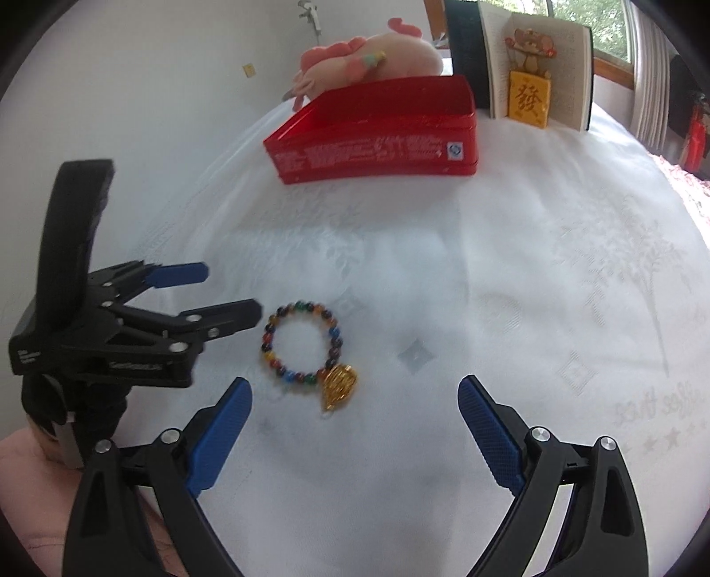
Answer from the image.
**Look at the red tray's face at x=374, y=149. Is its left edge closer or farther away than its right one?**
Farther away

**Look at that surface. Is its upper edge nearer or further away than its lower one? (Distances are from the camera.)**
Nearer

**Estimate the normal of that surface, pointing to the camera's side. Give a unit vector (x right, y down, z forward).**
x=-0.29, y=0.80, z=-0.53

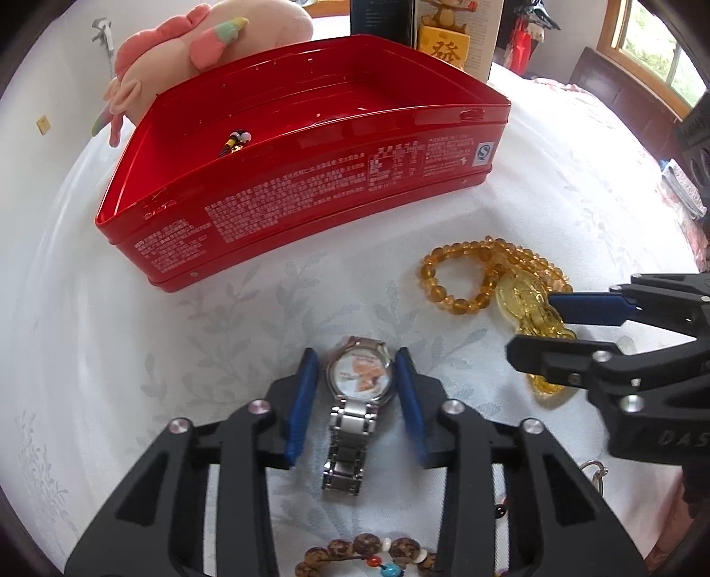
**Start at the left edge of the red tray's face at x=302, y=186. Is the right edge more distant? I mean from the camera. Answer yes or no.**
Yes

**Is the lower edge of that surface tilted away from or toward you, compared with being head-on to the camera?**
Away

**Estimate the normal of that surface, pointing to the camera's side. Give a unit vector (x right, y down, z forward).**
x=0.39, y=0.80, z=-0.46

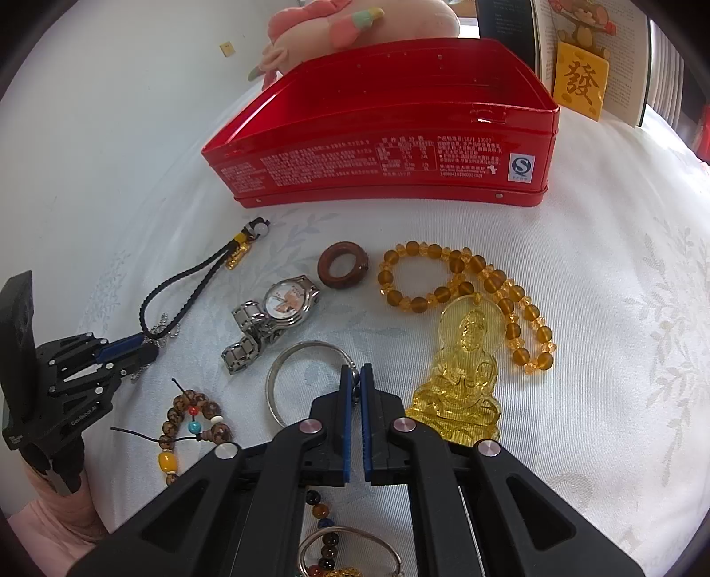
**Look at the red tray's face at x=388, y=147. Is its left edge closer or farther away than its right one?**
Farther away

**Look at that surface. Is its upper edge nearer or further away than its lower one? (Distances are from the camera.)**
Nearer

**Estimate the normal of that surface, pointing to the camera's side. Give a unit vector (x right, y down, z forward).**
x=-0.26, y=0.86, z=-0.44

